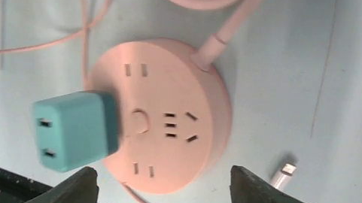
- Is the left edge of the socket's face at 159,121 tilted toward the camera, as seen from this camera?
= no
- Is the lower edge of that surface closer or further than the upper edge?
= further
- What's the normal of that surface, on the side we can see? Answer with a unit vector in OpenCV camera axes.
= [-0.49, 0.18, -0.85]
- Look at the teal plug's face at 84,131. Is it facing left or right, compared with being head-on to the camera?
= right
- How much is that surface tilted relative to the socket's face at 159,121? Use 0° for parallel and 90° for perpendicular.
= 83°
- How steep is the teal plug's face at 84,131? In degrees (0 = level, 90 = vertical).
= 83°
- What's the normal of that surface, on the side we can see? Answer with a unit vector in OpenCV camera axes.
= [0.80, 0.03, -0.60]
